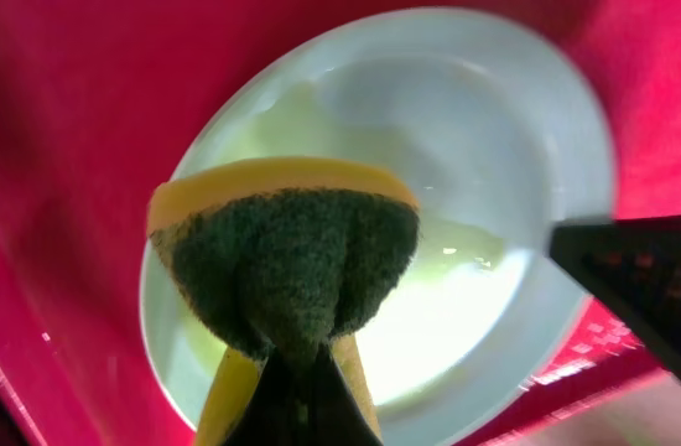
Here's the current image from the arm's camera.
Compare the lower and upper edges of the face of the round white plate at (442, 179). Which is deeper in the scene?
Lower

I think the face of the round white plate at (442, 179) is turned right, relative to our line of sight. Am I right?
Yes

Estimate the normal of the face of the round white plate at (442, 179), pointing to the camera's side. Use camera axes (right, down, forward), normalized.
x=0.32, y=0.36, z=-0.88

